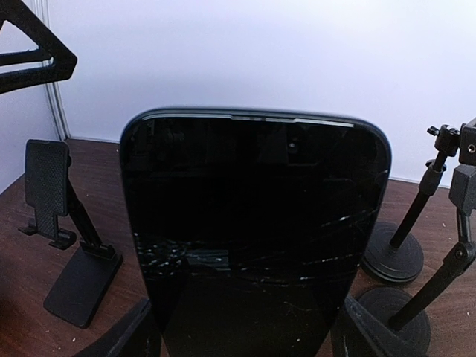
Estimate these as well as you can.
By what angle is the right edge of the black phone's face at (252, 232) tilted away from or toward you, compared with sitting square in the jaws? Toward by 1 degree
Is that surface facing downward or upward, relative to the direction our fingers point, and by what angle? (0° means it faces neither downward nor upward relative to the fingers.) Up by 2 degrees
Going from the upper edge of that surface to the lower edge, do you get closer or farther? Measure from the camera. Farther
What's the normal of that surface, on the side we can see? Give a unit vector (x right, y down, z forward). [-0.03, 0.38, -0.93]
